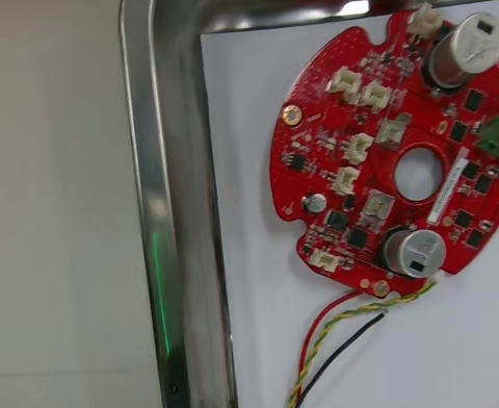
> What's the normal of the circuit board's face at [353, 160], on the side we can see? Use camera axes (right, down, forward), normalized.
(0.09, -0.05, -1.00)
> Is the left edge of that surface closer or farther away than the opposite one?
closer
